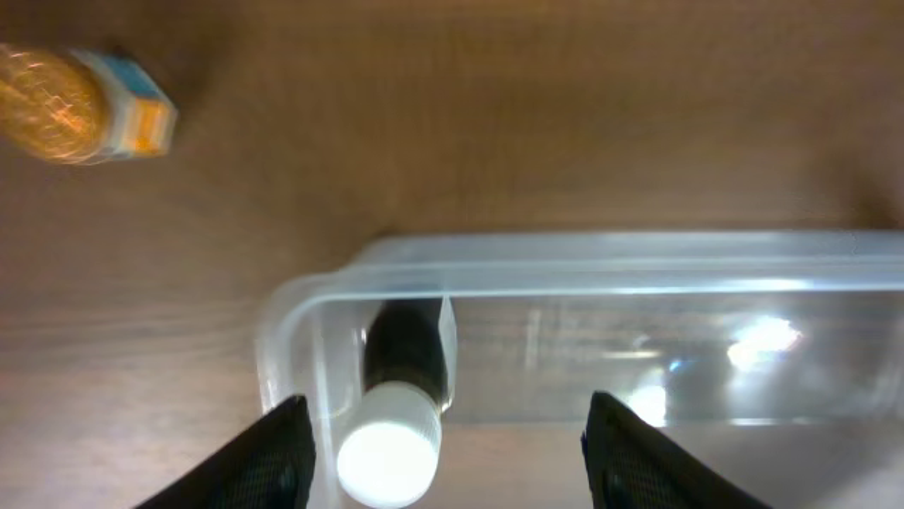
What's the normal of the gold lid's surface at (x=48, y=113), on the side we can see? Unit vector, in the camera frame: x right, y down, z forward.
x=0.03, y=0.28, z=-0.96

